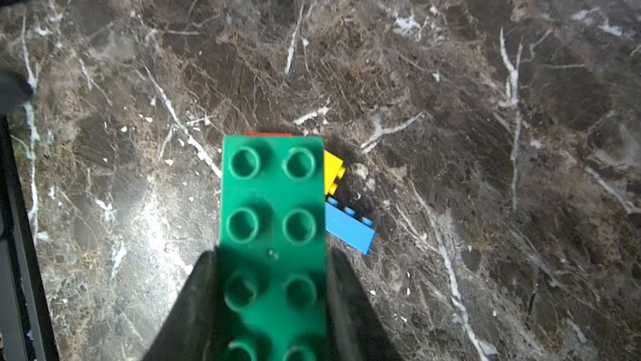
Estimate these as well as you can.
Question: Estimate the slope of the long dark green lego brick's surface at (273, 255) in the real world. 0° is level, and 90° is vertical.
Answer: 9°

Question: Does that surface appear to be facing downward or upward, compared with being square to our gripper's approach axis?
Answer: upward

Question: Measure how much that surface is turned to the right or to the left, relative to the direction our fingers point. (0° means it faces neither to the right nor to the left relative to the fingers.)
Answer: 0°

